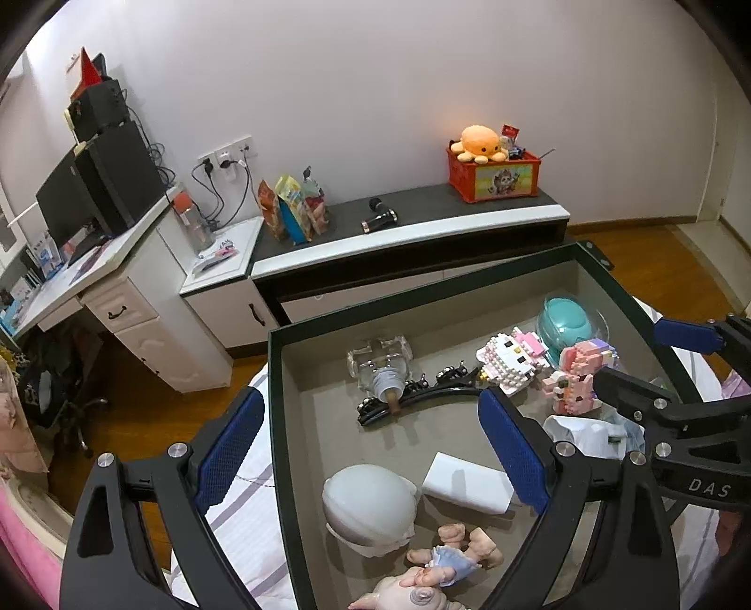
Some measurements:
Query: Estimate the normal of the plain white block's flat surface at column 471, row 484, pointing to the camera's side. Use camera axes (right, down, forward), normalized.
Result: x=-0.16, y=-0.66, z=-0.73
